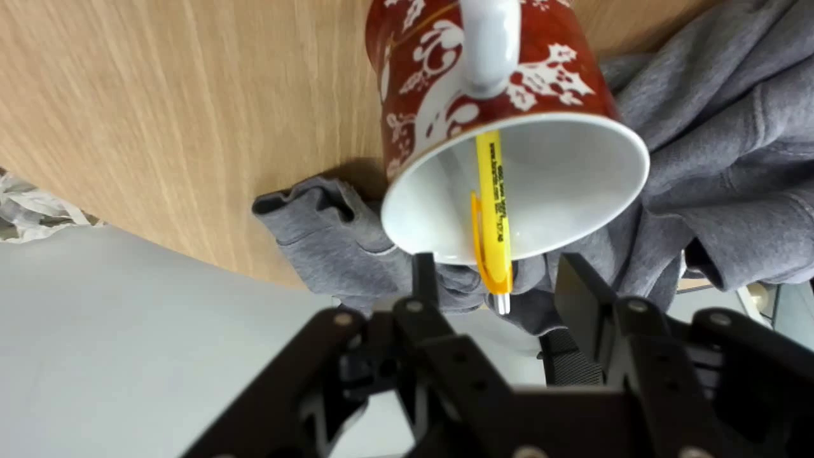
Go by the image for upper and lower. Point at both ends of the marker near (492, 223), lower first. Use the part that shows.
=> (498, 314) and (486, 132)
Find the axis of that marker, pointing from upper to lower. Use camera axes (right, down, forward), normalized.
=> x=0.13, y=0.91, z=0.38
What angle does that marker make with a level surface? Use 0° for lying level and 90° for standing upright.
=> 39°
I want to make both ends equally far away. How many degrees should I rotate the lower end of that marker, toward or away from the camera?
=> Turn it toward the camera by 24°
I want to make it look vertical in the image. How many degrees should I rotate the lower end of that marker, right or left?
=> Turn it left by 4°
